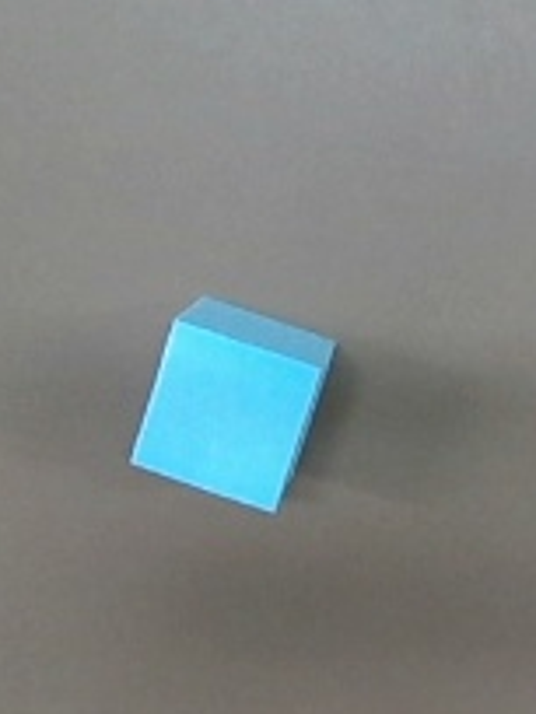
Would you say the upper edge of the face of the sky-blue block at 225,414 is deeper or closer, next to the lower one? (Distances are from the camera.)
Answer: closer
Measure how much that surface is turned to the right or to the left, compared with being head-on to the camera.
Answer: 8 degrees left
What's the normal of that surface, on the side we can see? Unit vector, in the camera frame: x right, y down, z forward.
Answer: x=-0.10, y=0.14, z=-0.99
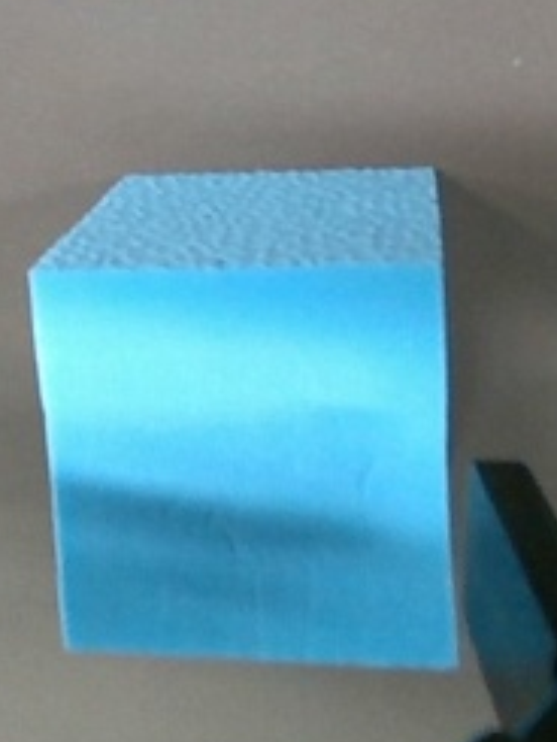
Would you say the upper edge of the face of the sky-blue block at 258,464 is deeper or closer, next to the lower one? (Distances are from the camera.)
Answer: closer
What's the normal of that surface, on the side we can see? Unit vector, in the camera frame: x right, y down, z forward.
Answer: x=-0.12, y=0.35, z=-0.93
